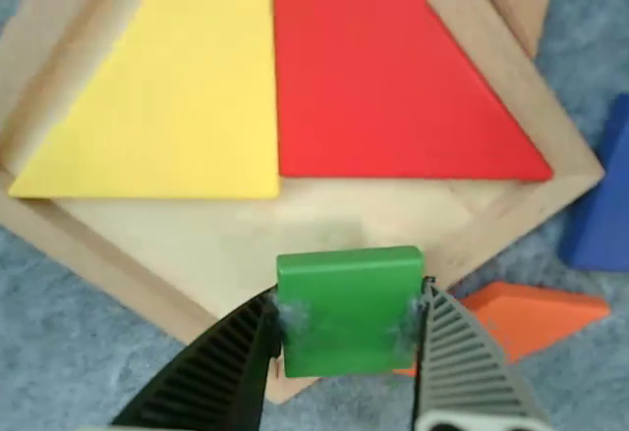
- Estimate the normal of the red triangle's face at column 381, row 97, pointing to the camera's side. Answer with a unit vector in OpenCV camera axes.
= [0.01, 0.47, -0.88]
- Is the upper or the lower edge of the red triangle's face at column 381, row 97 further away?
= lower
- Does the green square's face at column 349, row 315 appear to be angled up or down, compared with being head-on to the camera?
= down
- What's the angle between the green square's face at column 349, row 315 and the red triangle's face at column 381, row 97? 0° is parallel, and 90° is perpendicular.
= 2°
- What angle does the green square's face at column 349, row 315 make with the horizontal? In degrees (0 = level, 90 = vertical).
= 6°
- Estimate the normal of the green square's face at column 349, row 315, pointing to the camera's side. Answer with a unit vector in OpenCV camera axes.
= [0.00, 0.44, -0.90]
